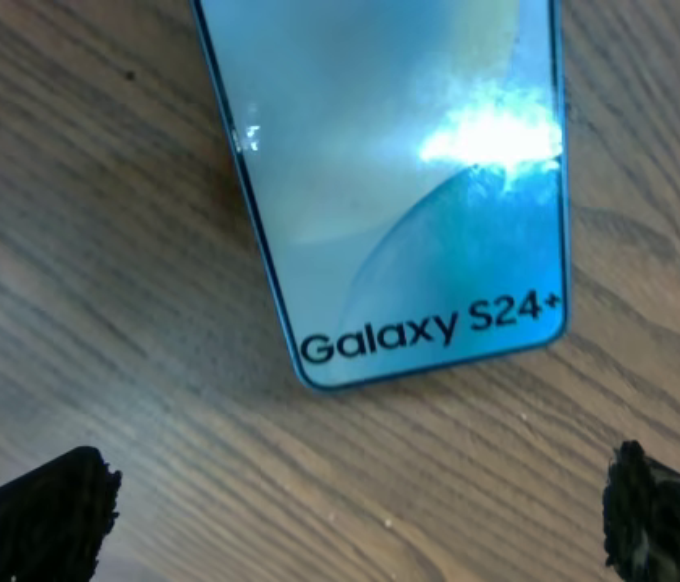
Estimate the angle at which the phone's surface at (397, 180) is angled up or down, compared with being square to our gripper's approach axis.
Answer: 3 deg up.
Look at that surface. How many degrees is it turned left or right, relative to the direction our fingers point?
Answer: 3 deg right.
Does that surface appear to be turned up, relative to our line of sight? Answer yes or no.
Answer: No.
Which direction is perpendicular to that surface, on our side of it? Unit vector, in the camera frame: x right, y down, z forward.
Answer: (0.01, 0.40, -0.92)
